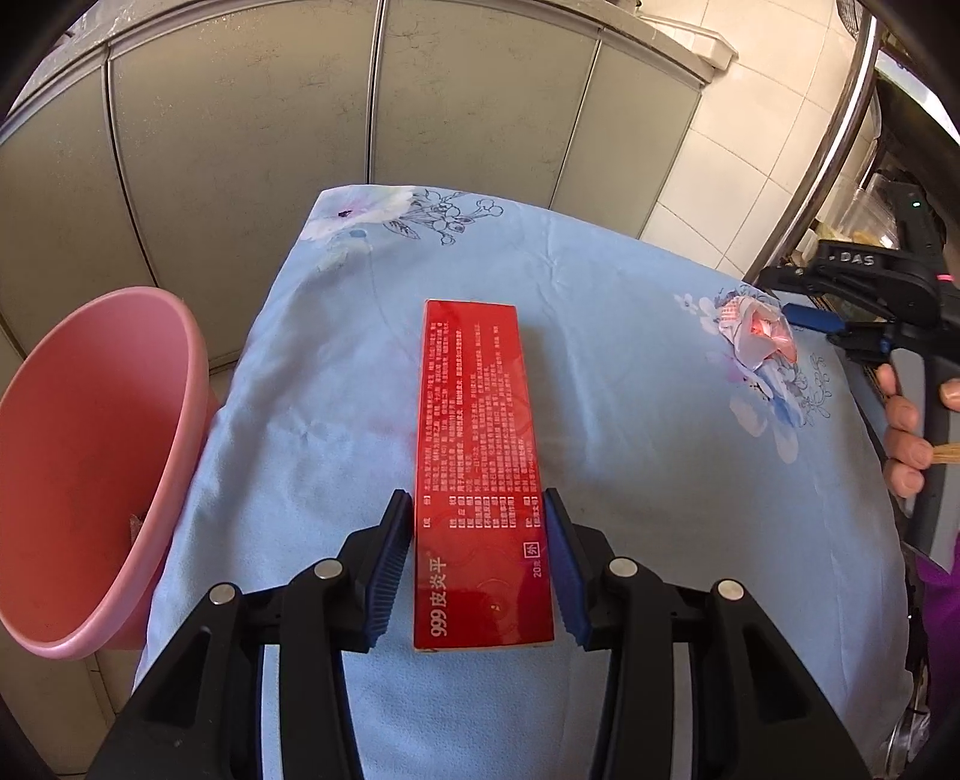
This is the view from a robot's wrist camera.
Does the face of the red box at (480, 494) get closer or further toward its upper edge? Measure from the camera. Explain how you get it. Normal (right, down, forward): (0.14, -0.58, -0.81)
Result: further
